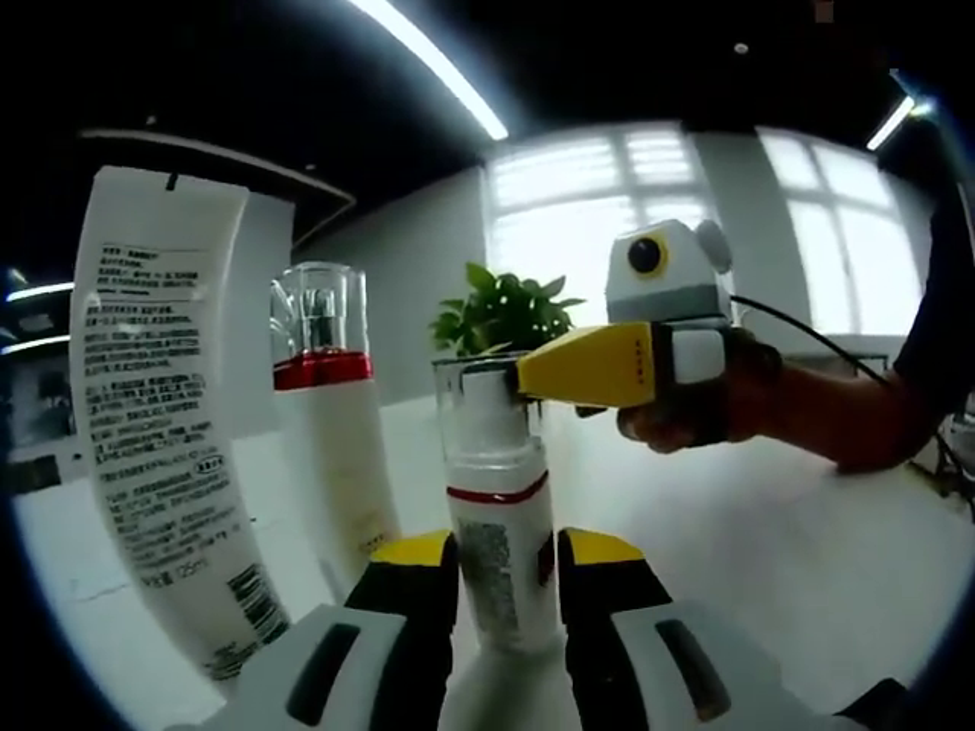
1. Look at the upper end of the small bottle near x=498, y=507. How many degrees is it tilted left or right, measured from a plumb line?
2° left
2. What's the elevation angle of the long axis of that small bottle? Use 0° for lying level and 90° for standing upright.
82°
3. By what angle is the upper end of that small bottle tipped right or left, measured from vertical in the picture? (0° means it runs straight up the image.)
9° left
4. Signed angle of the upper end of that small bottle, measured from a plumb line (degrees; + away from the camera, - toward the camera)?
7
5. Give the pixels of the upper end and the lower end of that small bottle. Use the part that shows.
x=477, y=357 and x=523, y=653
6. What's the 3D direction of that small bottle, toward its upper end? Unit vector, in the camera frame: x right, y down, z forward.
[-0.13, -0.98, 0.12]
